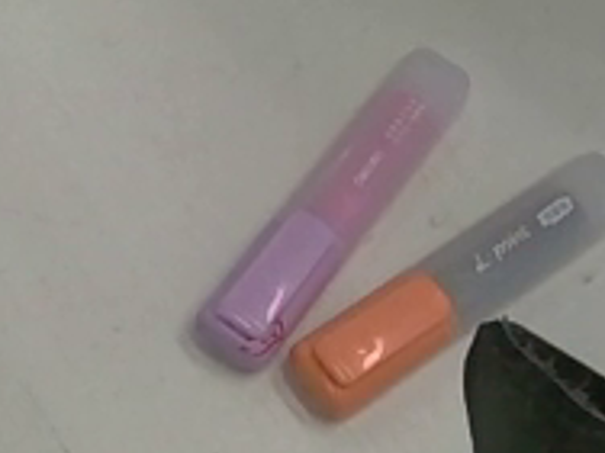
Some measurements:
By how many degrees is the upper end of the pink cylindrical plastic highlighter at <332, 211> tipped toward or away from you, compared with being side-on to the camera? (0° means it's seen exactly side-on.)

33° away from me

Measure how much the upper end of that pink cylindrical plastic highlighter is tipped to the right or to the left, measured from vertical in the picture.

38° to the right

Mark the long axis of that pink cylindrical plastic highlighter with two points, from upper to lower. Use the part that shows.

<449, 61> and <218, 359>

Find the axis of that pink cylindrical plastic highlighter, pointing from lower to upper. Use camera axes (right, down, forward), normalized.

(0.53, -0.67, 0.52)

